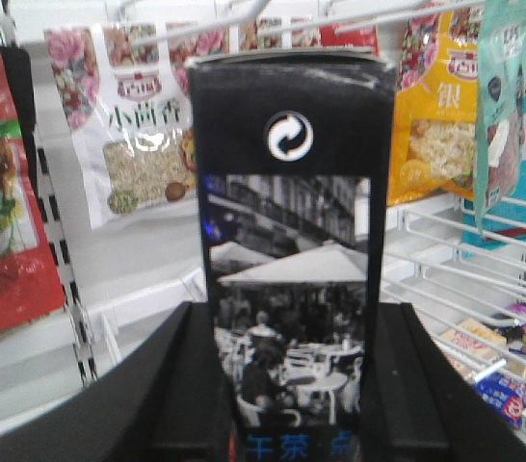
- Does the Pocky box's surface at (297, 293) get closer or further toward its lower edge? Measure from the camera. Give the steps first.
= Normal (right, down, forward): (-0.02, 0.39, -0.92)
Result: Further.
